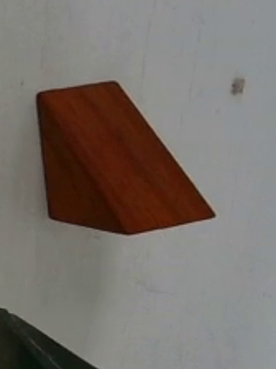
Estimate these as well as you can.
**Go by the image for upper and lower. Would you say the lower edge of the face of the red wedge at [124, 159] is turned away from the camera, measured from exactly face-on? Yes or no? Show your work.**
Normal (right, down, forward): [0.32, -0.65, -0.69]
Result: No

